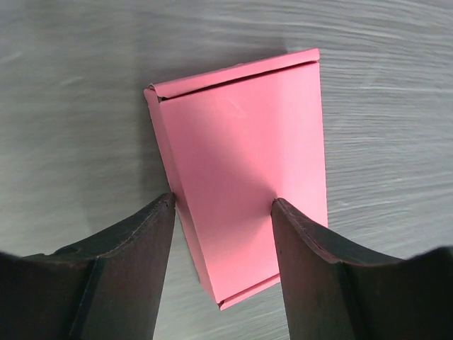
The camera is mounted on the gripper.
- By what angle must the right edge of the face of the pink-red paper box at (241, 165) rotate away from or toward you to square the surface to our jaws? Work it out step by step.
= Normal (right, down, forward): (0.38, 0.32, -0.87)
Line between the fingertips: (1.00, 0.01, 0.00)
Result: Turn it 23° toward me
